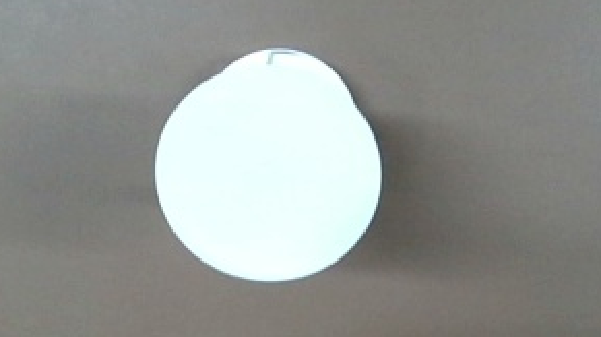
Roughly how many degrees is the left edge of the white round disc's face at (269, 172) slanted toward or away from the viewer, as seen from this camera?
3 deg toward the viewer.
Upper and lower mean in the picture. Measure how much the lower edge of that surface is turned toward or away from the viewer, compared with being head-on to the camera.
10 deg toward the viewer.
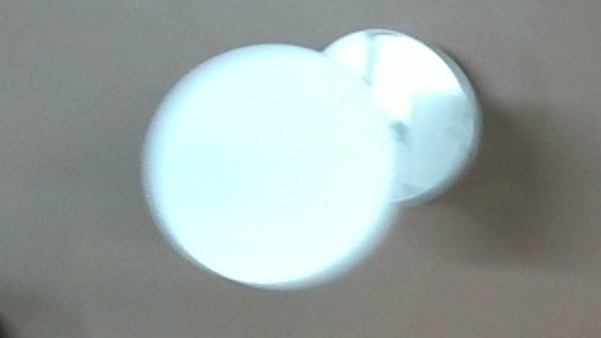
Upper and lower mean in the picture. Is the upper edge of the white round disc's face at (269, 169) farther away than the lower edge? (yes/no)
Yes.
